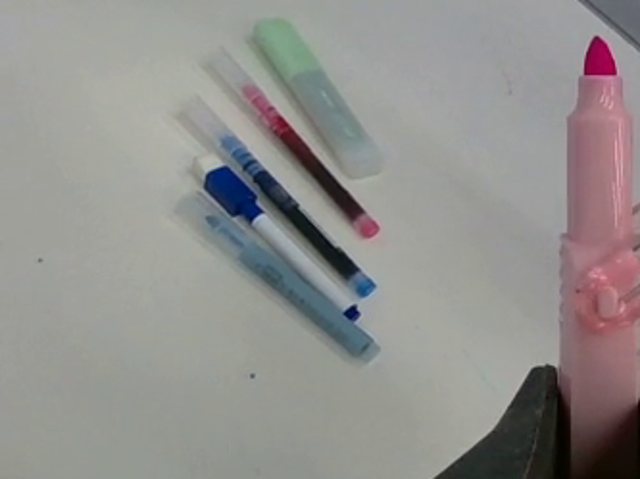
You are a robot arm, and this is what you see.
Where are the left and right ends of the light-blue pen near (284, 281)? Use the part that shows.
(184, 200) and (375, 355)

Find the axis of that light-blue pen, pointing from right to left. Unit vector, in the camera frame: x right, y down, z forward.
(-0.71, -0.60, 0.37)

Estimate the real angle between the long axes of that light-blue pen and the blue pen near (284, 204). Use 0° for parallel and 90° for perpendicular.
8 deg

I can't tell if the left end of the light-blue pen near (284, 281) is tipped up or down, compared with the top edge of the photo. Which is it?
up

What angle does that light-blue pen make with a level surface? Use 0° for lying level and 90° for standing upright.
3 deg

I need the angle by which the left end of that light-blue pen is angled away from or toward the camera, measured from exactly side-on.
away from the camera by 22 deg

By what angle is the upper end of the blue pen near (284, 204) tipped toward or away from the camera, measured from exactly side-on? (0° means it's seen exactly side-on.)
away from the camera by 26 deg

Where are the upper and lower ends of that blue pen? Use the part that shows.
(190, 102) and (370, 294)

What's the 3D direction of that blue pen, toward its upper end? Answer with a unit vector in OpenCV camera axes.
(-0.61, -0.70, 0.37)

